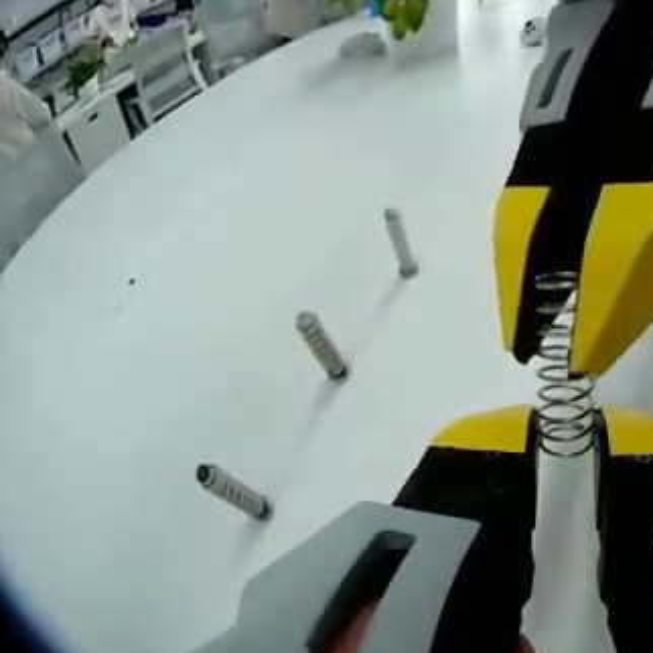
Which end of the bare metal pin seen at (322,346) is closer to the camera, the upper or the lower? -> Upper
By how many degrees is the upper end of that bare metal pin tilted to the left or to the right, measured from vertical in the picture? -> Left by 33 degrees
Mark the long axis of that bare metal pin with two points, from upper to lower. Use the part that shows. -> (301,313) and (344,379)
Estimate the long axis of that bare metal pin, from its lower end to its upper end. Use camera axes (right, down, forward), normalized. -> (-0.37, -0.62, -0.69)
